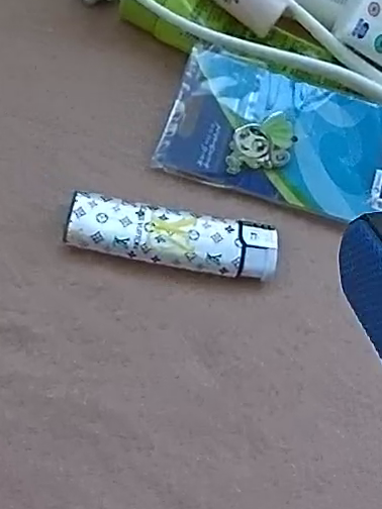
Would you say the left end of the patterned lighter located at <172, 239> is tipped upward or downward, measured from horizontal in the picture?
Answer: Up.
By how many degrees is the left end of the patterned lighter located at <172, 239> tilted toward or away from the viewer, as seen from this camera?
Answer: Toward by 5 degrees.
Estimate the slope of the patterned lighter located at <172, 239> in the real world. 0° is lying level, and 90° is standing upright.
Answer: 0 degrees.
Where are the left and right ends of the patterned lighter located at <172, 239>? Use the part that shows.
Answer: <66, 218> and <279, 257>
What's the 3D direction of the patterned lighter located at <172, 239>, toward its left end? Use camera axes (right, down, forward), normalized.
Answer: [-0.98, -0.18, -0.12]
